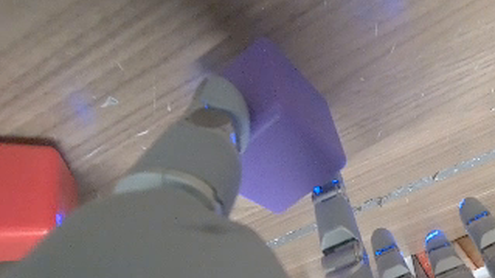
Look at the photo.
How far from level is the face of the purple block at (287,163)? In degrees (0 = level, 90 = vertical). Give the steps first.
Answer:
Normal (right, down, forward): [0.02, 0.59, -0.81]
Up: [0.09, 0.82, -0.57]
Result: 19 deg
